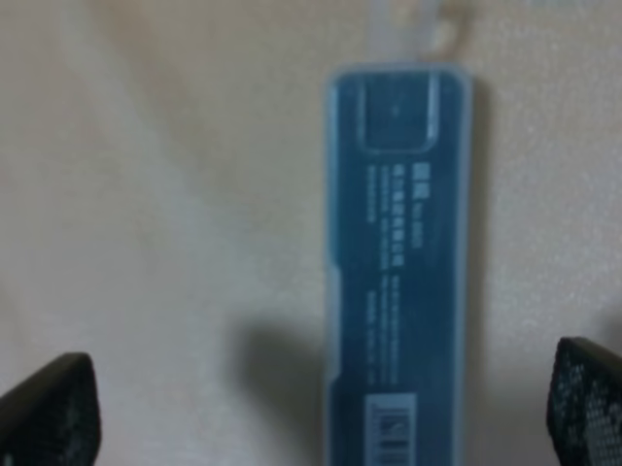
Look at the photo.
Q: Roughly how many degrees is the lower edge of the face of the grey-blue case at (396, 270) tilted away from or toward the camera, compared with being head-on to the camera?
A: 12° away from the camera.
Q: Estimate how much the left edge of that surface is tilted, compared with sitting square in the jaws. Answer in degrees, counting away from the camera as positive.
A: 3
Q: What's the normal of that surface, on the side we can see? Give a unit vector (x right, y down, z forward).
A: [-0.03, 0.14, -0.99]
